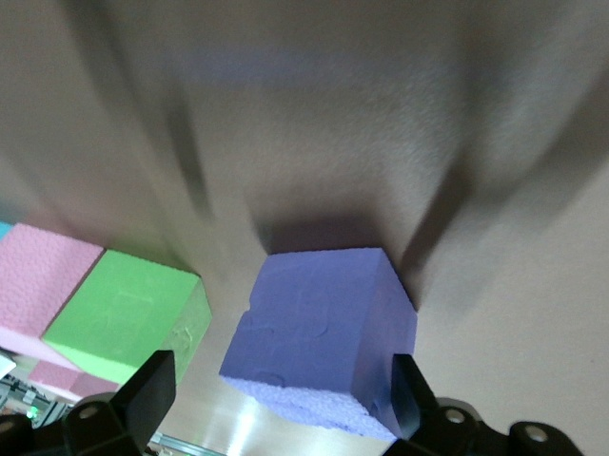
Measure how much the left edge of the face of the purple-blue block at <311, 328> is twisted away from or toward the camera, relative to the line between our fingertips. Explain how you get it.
Normal (right, down, forward): x=-0.46, y=-0.64, z=-0.61
Line between the fingertips: x=1.00, y=-0.02, z=-0.01
Result: away by 26 degrees
